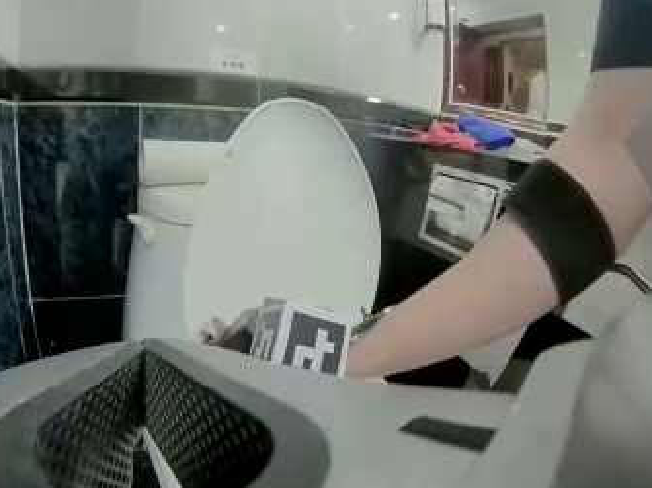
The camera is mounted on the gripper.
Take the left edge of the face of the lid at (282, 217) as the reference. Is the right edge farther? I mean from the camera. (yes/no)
Yes.
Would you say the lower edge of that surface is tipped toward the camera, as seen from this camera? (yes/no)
No.
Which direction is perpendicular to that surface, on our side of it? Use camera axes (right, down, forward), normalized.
(0.68, 0.29, -0.68)
